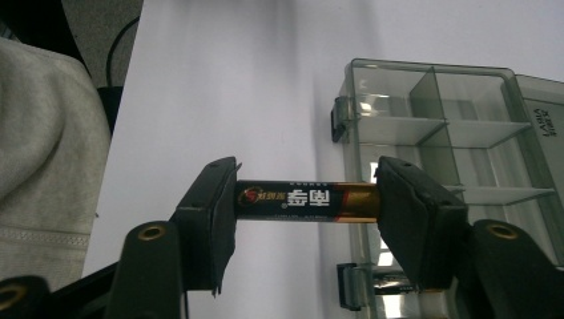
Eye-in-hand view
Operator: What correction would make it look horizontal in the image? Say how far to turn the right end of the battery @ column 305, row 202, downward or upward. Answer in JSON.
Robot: {"turn": "up", "degrees": 2}
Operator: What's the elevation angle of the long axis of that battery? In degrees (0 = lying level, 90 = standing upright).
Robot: 2 degrees
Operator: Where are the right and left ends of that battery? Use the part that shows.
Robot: column 379, row 205 and column 234, row 199
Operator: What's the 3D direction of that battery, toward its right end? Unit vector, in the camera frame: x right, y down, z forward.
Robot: x=1.00, y=0.04, z=0.02
